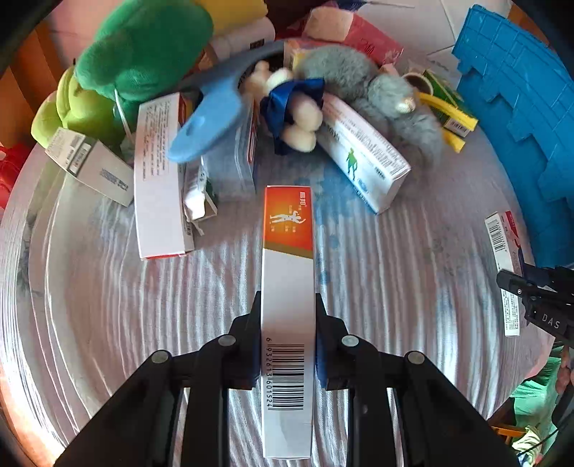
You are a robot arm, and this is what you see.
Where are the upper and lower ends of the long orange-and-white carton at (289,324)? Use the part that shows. (289,185) and (287,459)
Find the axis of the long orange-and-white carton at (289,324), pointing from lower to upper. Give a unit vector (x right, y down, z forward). x=0.00, y=-0.95, z=0.31
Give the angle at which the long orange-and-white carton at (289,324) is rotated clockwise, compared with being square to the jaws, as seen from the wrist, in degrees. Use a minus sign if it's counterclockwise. 0
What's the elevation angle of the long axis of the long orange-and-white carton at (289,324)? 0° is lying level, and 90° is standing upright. 5°.
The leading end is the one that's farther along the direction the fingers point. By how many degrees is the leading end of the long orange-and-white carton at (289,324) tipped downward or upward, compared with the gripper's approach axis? 59° upward.
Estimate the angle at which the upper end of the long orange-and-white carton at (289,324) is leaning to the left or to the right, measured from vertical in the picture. 0°.
